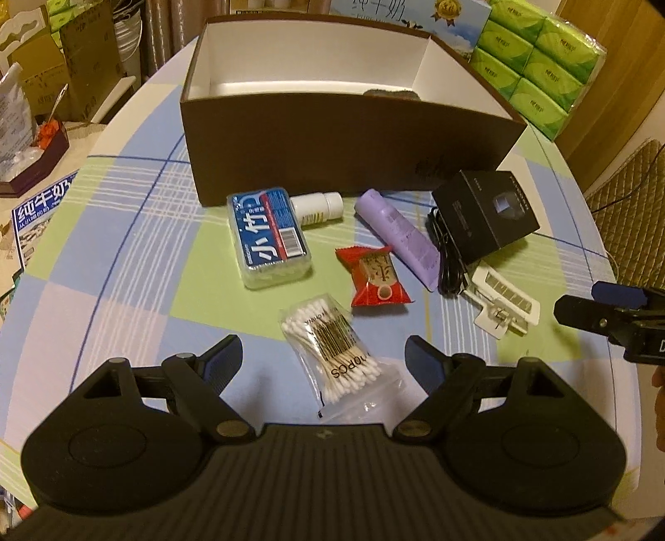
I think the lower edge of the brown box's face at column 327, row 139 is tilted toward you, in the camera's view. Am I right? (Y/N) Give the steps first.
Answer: Normal (right, down, forward): x=0.23, y=0.88, z=-0.43
Result: N
